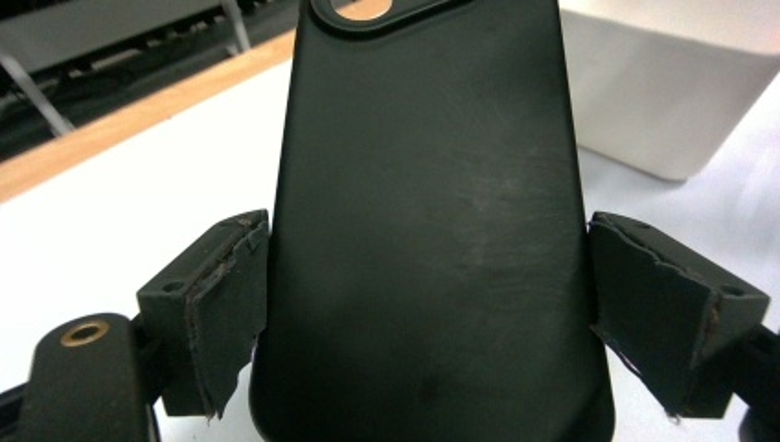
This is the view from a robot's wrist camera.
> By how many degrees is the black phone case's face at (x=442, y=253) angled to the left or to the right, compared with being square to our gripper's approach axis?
0°
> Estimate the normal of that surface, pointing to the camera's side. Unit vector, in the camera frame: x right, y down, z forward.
(0.00, -0.19, -0.98)
